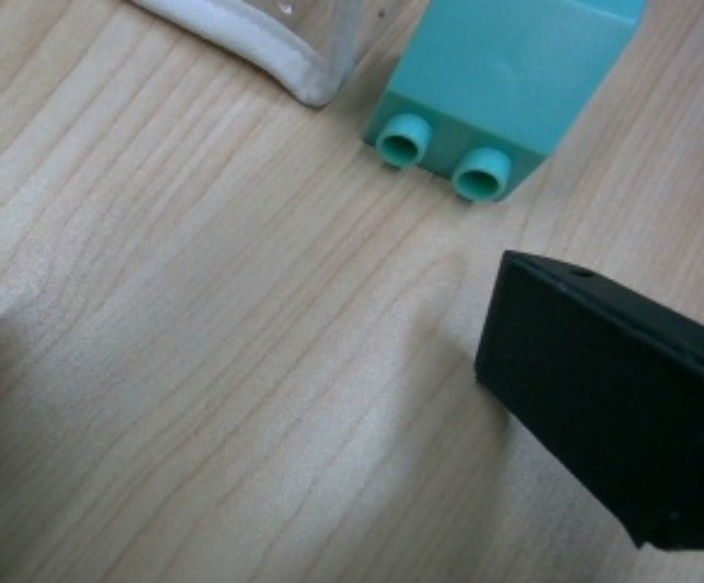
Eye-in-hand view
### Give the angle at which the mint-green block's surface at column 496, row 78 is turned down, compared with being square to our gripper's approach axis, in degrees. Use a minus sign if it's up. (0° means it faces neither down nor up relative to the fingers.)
4

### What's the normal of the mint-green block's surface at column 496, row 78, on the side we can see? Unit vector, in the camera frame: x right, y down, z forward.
(-0.06, 0.35, -0.94)

